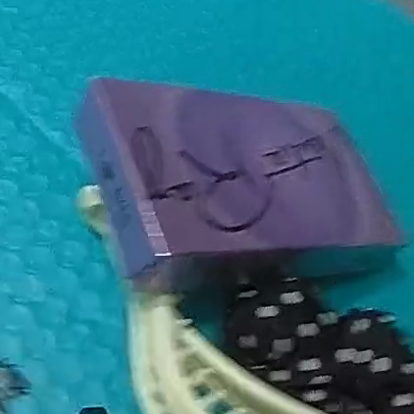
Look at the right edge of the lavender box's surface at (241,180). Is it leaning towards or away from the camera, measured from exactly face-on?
Away
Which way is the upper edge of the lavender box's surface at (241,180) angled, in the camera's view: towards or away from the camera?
Away
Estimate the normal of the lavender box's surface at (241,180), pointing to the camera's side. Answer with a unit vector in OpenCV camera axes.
[0.51, -0.55, -0.67]
